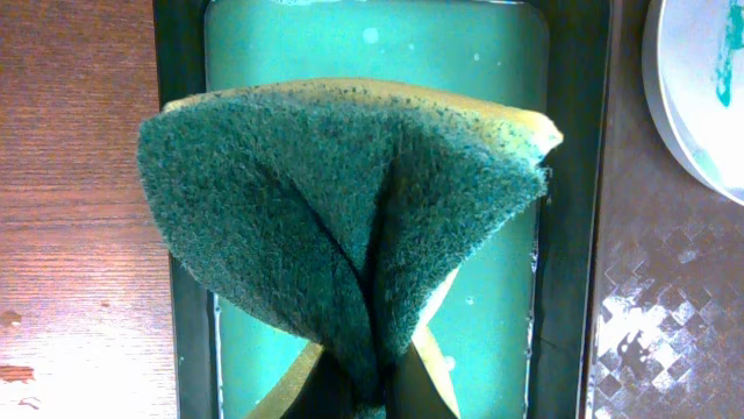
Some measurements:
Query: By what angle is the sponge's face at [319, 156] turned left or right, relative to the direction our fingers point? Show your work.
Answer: Normal (right, down, forward): (-0.04, 0.26, -0.97)
Fingers: (0.01, -0.44, 0.90)
Result: left by 2°
